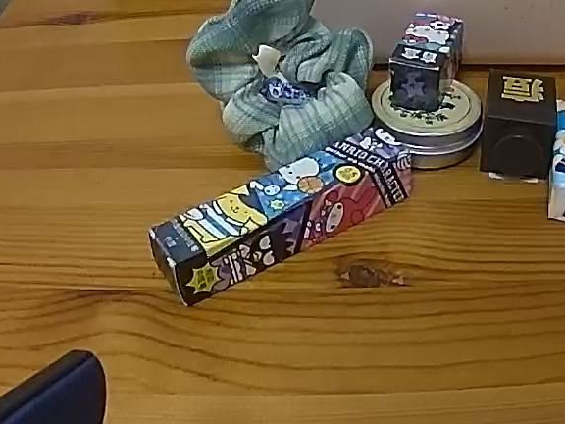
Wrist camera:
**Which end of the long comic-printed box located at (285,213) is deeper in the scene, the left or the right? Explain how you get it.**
Ends: left (163,275); right (407,151)
Axis, right to left (right, down, forward): [-0.83, 0.42, -0.36]
Result: right

